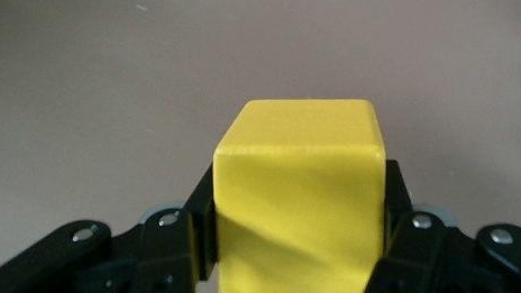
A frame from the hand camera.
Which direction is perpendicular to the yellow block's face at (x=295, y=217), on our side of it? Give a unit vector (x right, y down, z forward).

(-0.16, 0.34, -0.93)

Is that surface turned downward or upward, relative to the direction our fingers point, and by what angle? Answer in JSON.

{"direction": "up", "degrees": 2}

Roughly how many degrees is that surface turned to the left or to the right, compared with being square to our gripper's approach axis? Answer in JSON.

{"direction": "none", "degrees": 0}

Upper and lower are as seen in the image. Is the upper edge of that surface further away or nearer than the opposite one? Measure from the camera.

nearer

